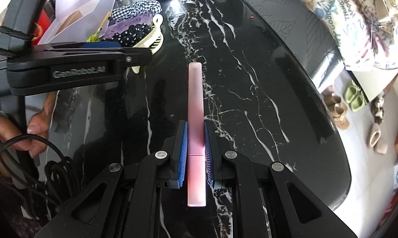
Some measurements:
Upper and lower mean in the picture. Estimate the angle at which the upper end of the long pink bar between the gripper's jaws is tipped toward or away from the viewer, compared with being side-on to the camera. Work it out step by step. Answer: Ends: upper (195, 62); lower (197, 206)
Axis, lower to upper (right, down, forward): x=-0.02, y=-0.93, z=0.36
Result: Away from the viewer by 19 deg
